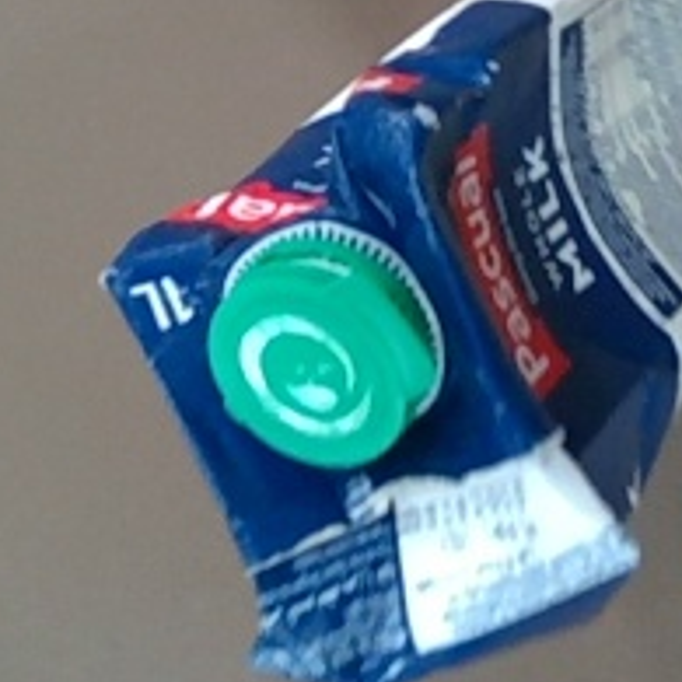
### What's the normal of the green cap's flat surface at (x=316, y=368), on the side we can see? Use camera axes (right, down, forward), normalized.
[-0.43, 0.44, -0.79]

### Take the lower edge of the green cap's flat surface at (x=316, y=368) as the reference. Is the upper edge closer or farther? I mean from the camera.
closer

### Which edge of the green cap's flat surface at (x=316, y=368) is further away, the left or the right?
the left edge

